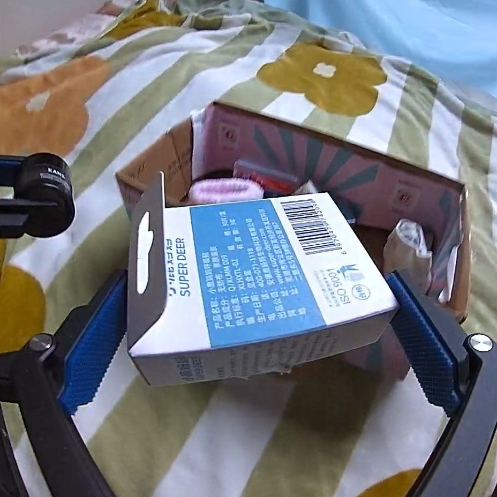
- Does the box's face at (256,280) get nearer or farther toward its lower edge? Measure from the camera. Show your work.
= Normal (right, down, forward): x=0.03, y=-0.66, z=-0.75
Result: nearer
